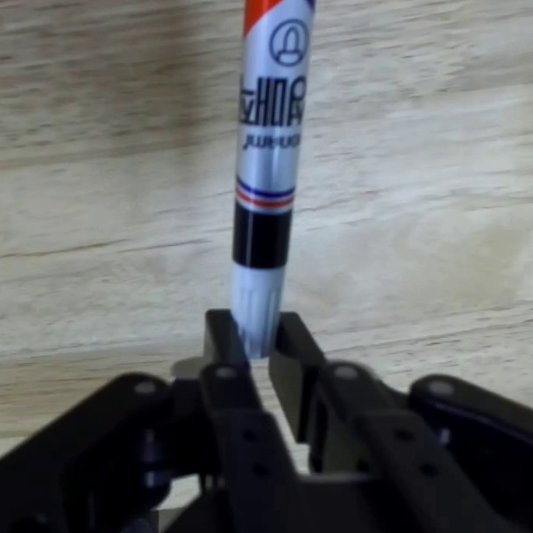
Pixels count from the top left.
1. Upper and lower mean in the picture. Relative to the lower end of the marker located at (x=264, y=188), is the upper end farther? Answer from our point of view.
No
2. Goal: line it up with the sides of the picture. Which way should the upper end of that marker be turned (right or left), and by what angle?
Turn it left by 5 degrees
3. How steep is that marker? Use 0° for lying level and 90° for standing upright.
4 degrees
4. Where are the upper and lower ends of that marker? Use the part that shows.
(x=283, y=0) and (x=248, y=357)
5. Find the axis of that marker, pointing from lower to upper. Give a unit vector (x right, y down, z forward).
x=0.09, y=-0.90, z=-0.43
